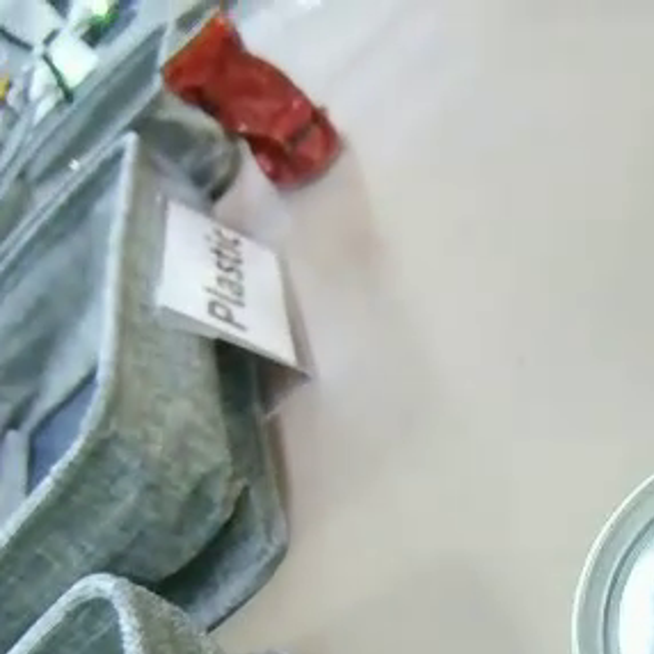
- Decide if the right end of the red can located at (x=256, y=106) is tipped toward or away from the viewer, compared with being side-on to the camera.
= away from the viewer
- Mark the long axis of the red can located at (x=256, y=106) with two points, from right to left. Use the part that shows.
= (x=326, y=172) and (x=186, y=41)
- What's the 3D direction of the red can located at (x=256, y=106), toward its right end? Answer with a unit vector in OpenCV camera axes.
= [0.69, 0.52, 0.50]
